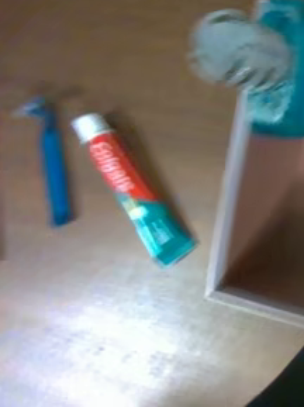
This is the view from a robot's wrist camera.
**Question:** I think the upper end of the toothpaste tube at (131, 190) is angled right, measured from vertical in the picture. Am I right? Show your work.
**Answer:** Ends: upper (83, 115); lower (176, 260)
Result: no

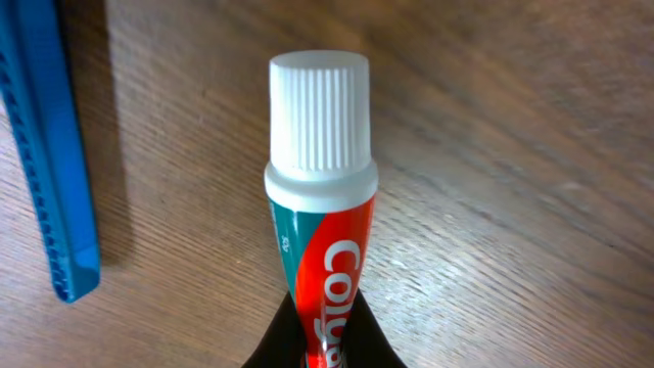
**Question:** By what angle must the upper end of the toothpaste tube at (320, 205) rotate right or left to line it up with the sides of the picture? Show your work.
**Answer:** Ends: upper (315, 51); lower (327, 367)
Result: turn it right by 2 degrees

